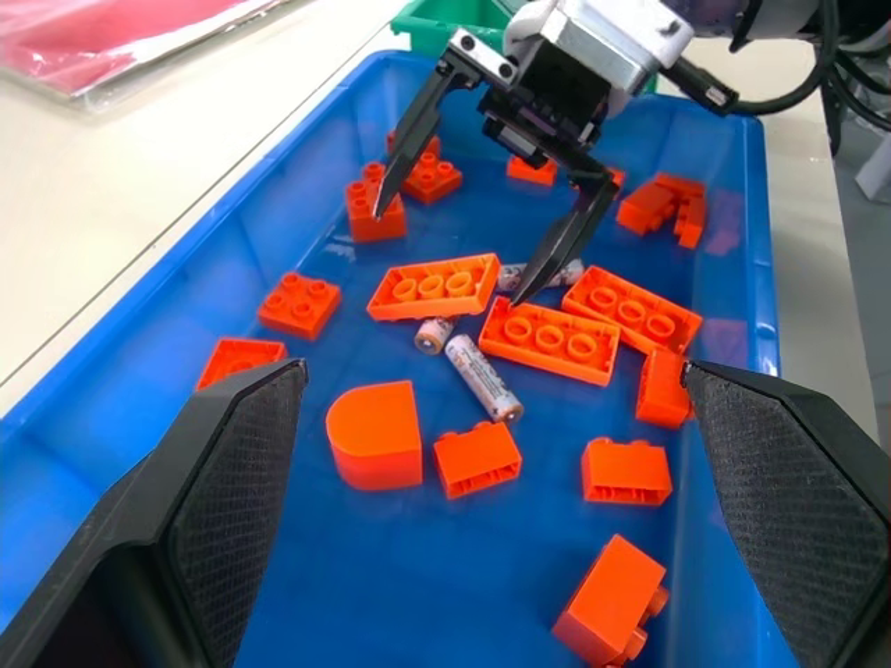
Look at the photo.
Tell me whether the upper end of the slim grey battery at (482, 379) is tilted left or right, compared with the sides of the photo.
left
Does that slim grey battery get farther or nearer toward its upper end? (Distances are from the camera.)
farther
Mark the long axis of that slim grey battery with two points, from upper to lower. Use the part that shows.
(451, 338) and (514, 421)
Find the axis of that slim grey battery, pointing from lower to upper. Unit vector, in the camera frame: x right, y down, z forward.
(-0.50, -0.66, 0.56)
